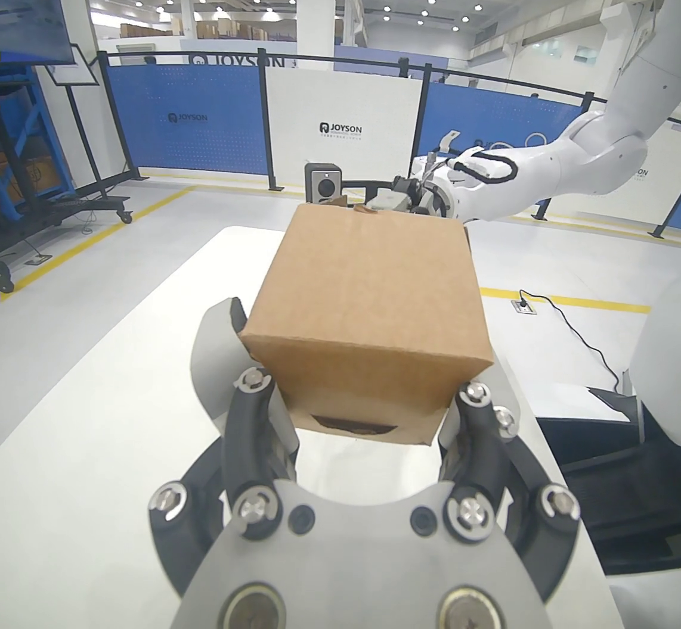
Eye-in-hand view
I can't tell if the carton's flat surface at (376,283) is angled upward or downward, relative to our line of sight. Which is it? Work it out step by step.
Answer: Normal (right, down, forward): [-0.03, -0.49, -0.87]
Result: Up
